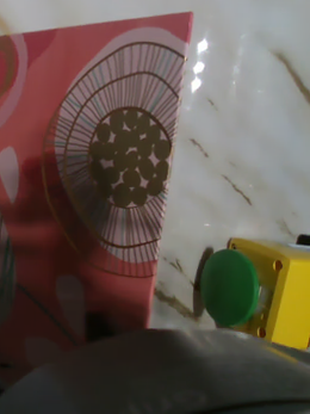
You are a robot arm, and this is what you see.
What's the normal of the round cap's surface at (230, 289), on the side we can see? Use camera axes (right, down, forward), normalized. (-0.80, -0.12, -0.59)
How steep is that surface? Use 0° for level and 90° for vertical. 86°
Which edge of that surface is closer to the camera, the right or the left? The right edge
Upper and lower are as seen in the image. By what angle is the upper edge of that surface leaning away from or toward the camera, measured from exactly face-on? Away from the camera by 4°
